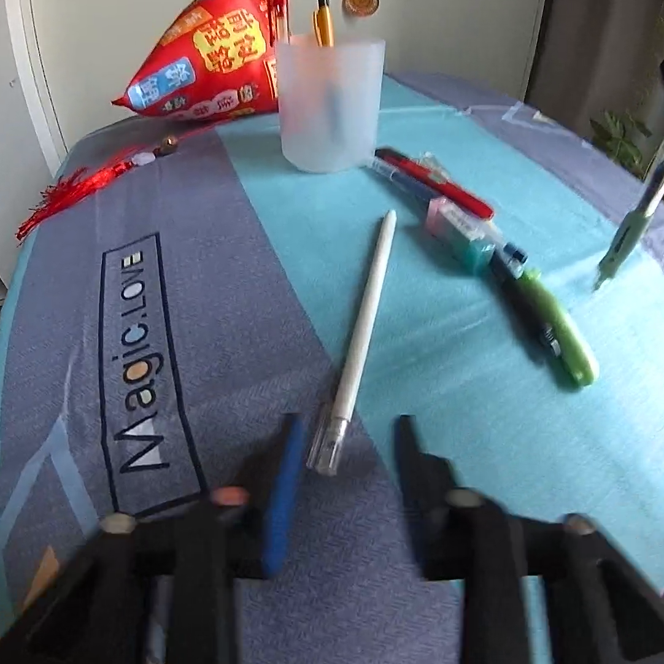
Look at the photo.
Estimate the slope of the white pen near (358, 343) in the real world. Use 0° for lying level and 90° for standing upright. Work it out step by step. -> Ends: upper (393, 210); lower (323, 475)
Axis, lower to upper (right, down, forward): (0.25, -0.76, 0.59)
Up: (0.00, -0.61, -0.79)
Result: 0°
